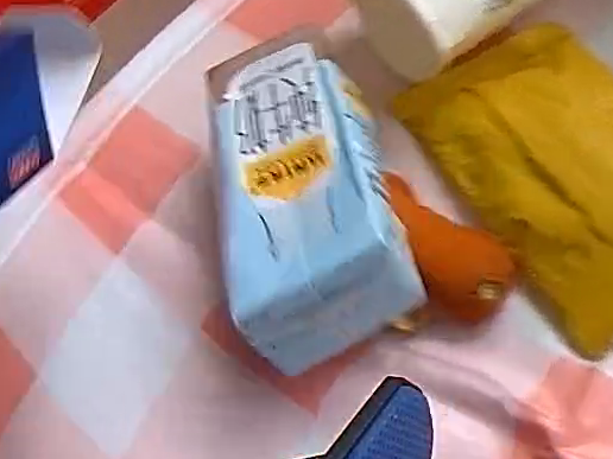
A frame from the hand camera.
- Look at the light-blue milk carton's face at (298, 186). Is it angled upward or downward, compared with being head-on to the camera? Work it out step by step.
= Normal (right, down, forward): x=-0.47, y=-0.48, z=-0.74
Result: upward
